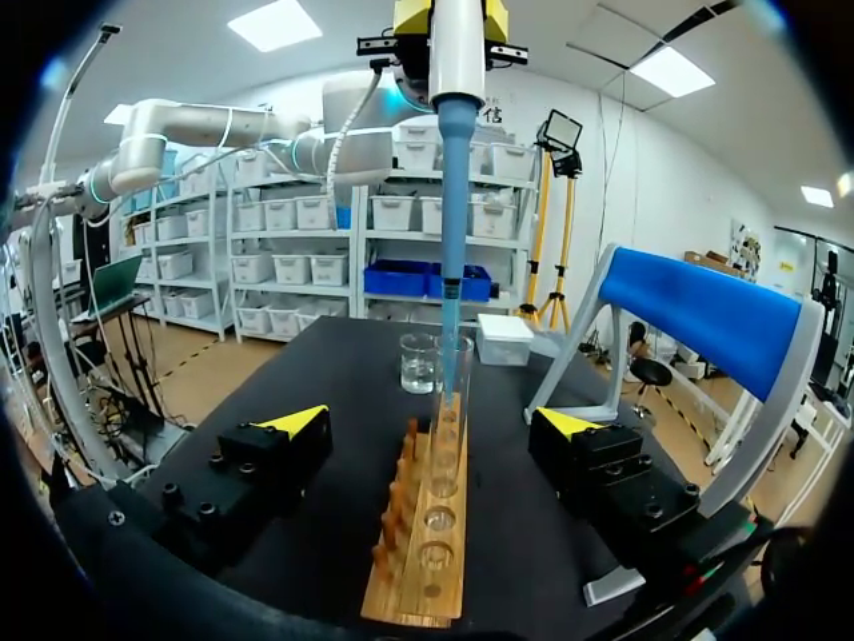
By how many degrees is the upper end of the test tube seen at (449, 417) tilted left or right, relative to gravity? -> 1° left
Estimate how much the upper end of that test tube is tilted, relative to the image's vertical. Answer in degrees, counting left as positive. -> -5
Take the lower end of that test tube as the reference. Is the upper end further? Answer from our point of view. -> no
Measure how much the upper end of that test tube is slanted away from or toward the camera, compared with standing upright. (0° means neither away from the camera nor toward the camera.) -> 1° toward the camera
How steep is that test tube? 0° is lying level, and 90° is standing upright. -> 89°
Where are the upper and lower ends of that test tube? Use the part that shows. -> (456, 336) and (441, 497)
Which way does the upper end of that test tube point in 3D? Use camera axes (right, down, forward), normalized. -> x=0.03, y=-0.94, z=-0.34
